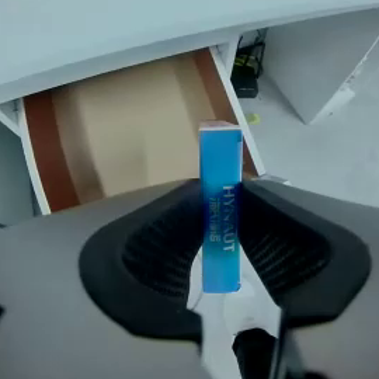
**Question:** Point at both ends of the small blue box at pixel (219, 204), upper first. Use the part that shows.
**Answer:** (218, 124) and (221, 293)

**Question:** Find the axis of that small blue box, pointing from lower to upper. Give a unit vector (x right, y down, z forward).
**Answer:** (-0.04, -0.91, -0.40)

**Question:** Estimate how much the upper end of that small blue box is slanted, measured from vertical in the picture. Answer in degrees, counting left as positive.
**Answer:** 1

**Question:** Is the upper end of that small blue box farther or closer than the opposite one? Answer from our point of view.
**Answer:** Closer

